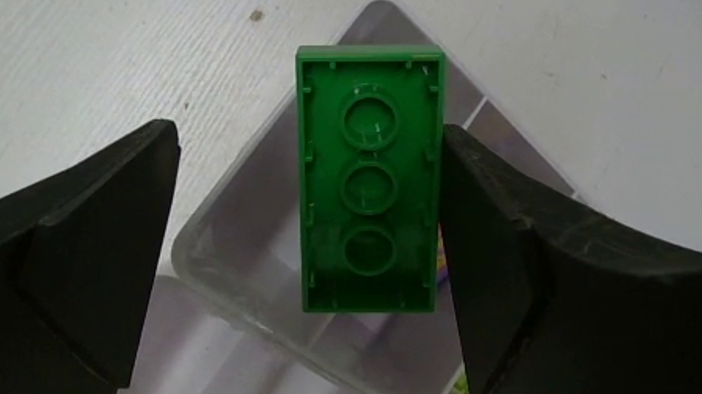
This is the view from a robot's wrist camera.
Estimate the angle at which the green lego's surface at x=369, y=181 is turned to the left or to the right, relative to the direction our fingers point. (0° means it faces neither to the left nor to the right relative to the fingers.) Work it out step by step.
Normal (right, down, forward): [-0.06, 0.39, -0.92]
Fingers: [-0.02, -0.89, 0.46]
Result: left by 7 deg
